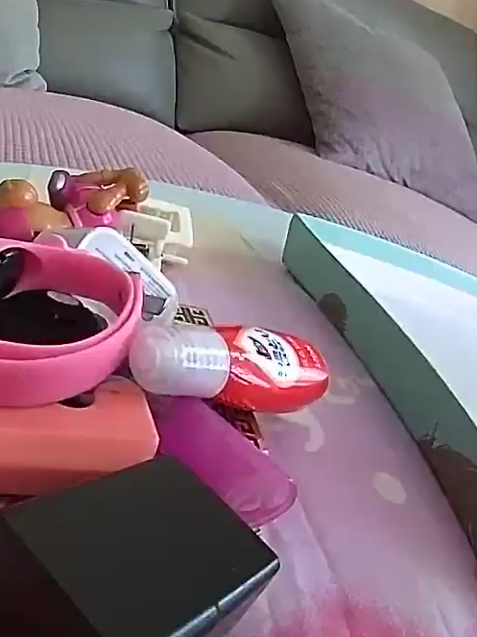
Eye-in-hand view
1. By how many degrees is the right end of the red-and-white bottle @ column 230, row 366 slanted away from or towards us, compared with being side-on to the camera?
away by 45°
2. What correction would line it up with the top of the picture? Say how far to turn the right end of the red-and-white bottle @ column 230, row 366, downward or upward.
turn it up by 9°
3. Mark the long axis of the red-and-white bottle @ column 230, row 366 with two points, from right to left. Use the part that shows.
column 328, row 384 and column 130, row 353
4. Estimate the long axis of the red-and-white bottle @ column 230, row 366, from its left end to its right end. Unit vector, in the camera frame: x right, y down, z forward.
[0.72, 0.13, 0.69]
